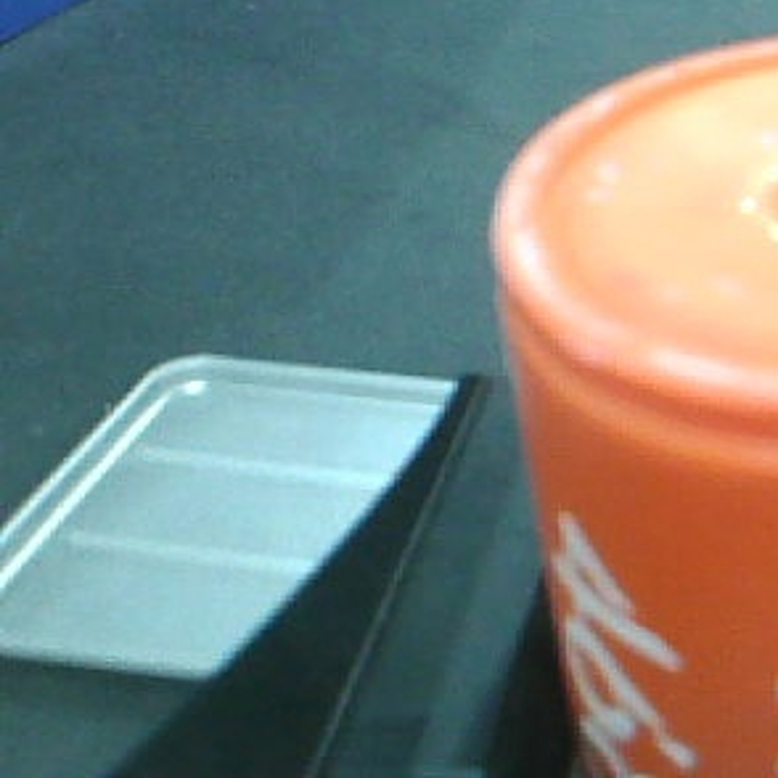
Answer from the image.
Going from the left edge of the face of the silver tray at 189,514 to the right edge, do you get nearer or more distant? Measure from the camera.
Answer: Nearer.
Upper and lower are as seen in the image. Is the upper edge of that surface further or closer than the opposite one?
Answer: Further.
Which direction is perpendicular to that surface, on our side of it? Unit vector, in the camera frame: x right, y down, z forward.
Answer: (-0.08, -0.81, -0.58)
